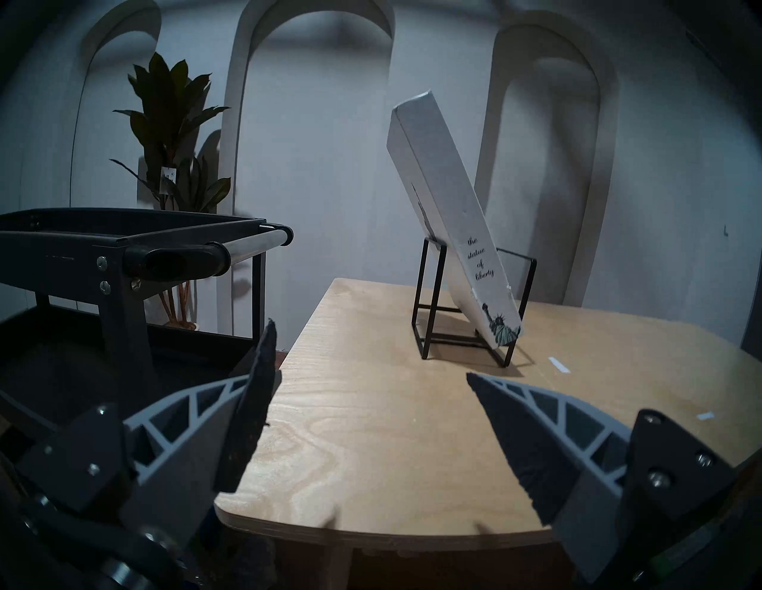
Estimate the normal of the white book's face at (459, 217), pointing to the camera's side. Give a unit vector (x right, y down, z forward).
[0.07, 0.30, -0.95]
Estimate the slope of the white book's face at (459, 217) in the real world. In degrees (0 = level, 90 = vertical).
89 degrees
